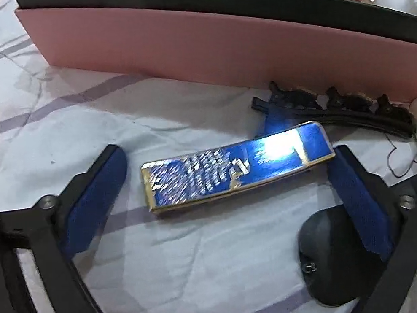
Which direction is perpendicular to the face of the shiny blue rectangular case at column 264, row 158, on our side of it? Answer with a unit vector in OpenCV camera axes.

(0.03, -0.29, -0.96)

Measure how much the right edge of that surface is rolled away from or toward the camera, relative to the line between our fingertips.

Away from the camera by 4°

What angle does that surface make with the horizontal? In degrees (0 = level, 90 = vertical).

2°

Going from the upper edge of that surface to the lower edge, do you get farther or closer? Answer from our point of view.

Closer

